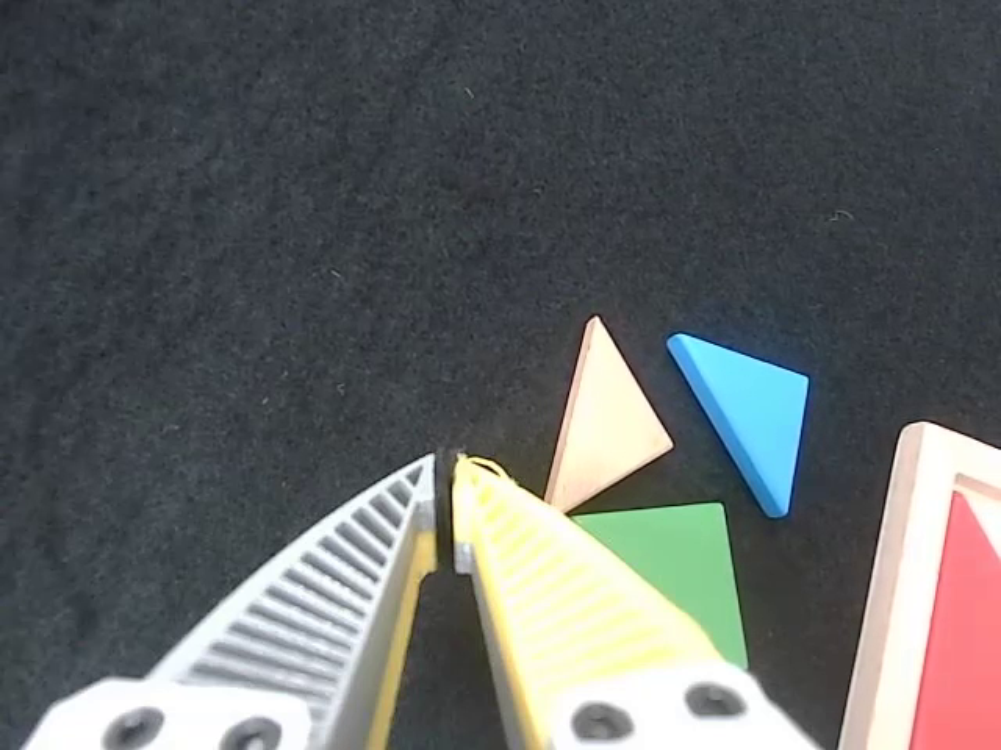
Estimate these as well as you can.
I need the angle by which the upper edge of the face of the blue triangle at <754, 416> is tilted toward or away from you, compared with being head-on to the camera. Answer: away by 11 degrees
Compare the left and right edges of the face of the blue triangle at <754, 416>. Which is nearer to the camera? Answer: left
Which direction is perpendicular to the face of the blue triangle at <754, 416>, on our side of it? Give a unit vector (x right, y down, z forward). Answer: (0.13, -0.22, -0.97)
